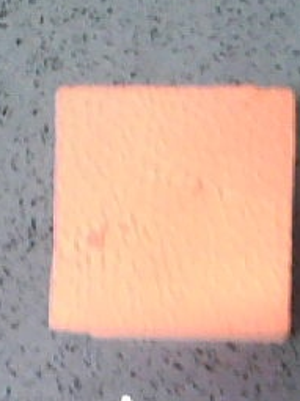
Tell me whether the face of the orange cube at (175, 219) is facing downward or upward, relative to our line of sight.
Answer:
Up
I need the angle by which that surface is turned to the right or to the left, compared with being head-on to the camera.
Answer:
Left by 6°
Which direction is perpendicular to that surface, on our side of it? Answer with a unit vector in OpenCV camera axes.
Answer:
x=-0.12, y=-0.25, z=-0.96
